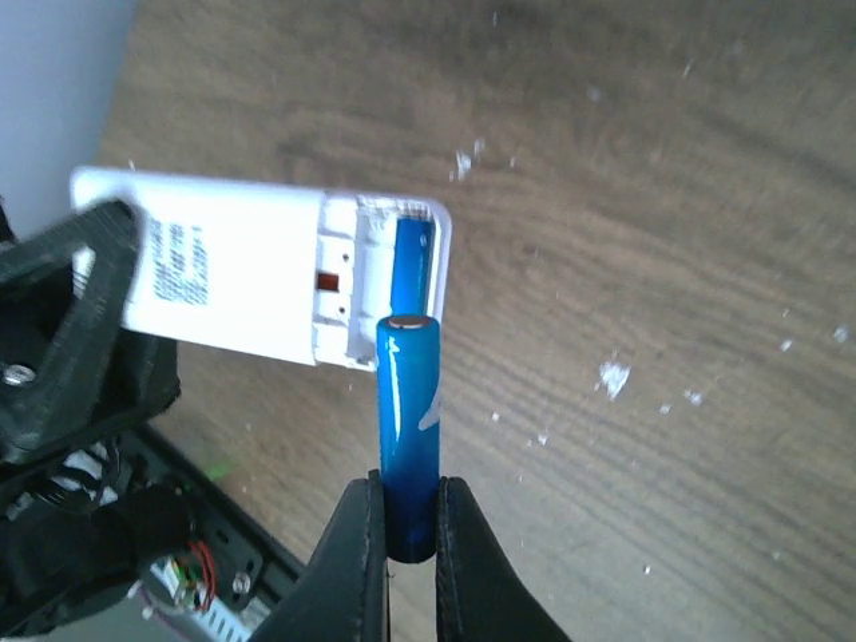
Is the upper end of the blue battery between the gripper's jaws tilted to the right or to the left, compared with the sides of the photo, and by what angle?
To the left by 1 degree.
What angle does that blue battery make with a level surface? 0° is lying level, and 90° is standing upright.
9 degrees.
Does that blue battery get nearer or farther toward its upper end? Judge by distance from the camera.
Nearer.
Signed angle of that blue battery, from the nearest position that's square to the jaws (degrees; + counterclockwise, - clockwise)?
1
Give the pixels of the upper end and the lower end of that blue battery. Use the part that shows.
column 409, row 315 and column 413, row 562
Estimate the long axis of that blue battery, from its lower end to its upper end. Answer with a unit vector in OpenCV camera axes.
[-0.01, -0.97, -0.24]
